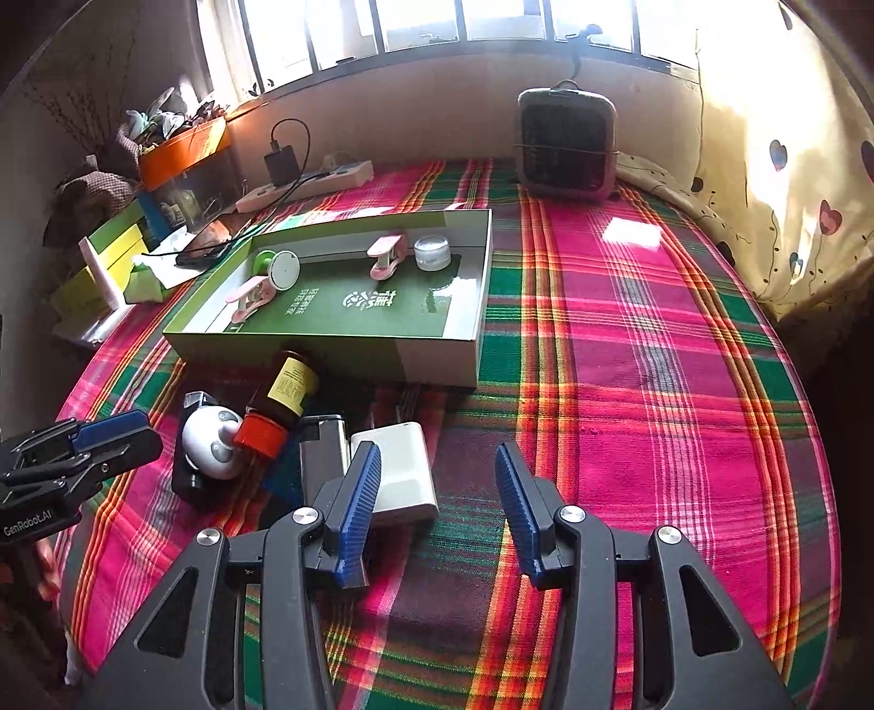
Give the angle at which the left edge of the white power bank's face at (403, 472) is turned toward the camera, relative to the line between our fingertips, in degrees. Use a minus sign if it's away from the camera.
-2
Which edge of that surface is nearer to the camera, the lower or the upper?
The lower edge.
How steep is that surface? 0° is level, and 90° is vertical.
7 degrees.
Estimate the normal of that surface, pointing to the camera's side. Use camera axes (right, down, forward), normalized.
x=-0.02, y=-0.73, z=-0.68
